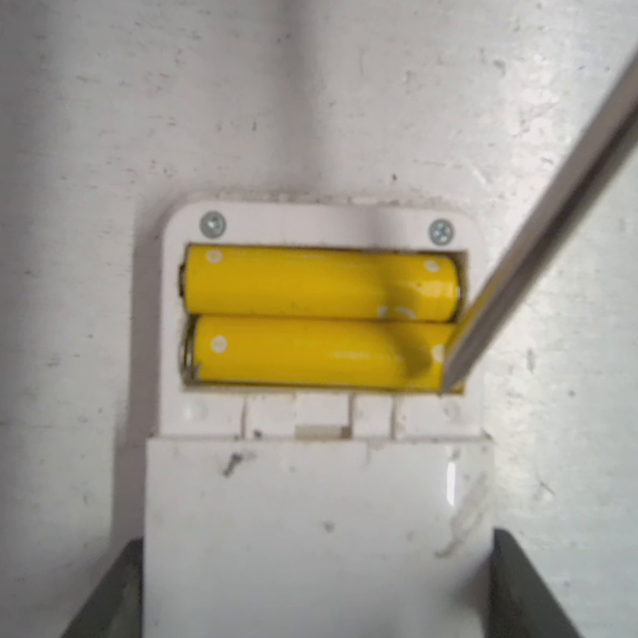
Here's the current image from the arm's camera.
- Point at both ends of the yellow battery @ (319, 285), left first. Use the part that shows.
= (184, 280) and (459, 290)
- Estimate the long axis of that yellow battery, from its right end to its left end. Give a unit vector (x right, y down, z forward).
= x=-1.00, y=-0.03, z=-0.06
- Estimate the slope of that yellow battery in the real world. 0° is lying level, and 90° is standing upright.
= 3°
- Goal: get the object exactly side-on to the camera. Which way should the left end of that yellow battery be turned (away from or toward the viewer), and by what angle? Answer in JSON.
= {"turn": "away", "degrees": 3}
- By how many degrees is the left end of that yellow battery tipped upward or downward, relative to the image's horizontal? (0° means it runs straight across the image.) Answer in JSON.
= {"direction": "up", "degrees": 2}
